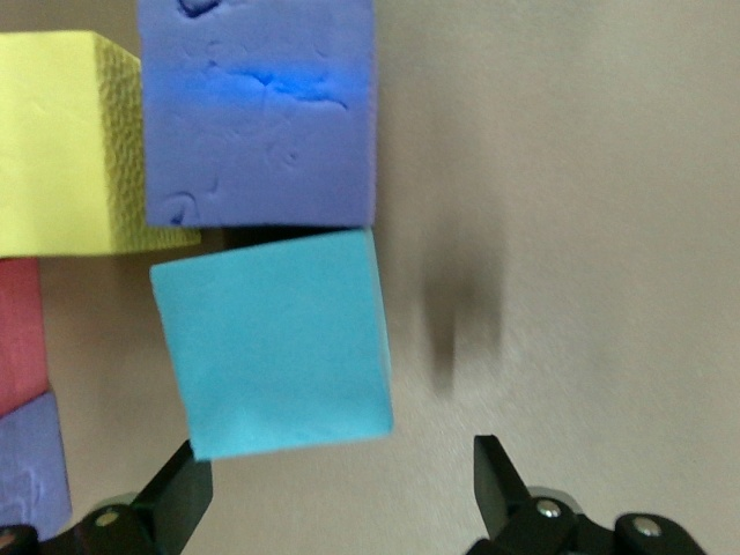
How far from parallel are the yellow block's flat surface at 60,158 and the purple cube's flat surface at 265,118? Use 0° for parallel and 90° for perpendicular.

3°

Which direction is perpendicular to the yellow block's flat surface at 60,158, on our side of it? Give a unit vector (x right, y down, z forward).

x=0.00, y=0.14, z=-0.99

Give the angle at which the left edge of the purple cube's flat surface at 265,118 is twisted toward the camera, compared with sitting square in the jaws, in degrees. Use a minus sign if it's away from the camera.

-3

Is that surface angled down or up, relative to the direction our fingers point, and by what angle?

down by 2°

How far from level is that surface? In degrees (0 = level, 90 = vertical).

1°

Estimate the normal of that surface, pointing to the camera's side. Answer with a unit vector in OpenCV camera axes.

x=-0.05, y=0.14, z=-0.99

